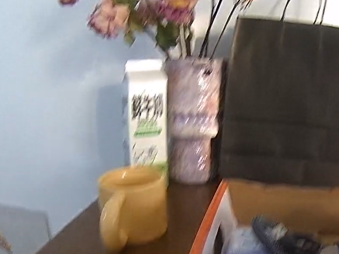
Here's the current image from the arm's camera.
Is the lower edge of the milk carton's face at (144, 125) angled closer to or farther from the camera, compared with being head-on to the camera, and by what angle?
7° farther
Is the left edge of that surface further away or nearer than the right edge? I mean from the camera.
Nearer
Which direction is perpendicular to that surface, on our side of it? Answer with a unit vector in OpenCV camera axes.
x=0.32, y=0.13, z=-0.94
